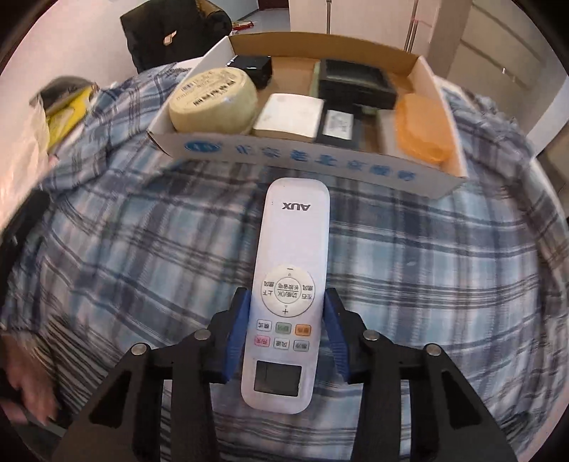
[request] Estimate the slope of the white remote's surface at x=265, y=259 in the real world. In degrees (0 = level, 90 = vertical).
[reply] 3°.
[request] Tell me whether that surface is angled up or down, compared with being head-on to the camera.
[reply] Up.
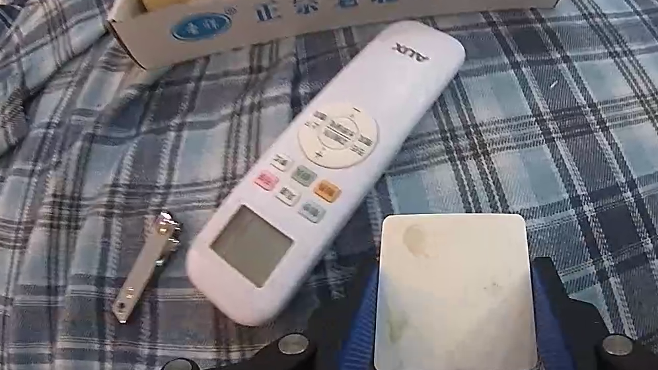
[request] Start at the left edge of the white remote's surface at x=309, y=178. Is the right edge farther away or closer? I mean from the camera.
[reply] Closer.
